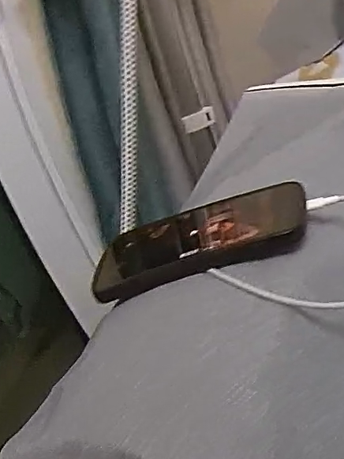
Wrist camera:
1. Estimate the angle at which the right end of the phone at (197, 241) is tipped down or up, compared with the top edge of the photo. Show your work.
Ends: right (308, 209); left (89, 280)
Result: Up by 18 degrees.
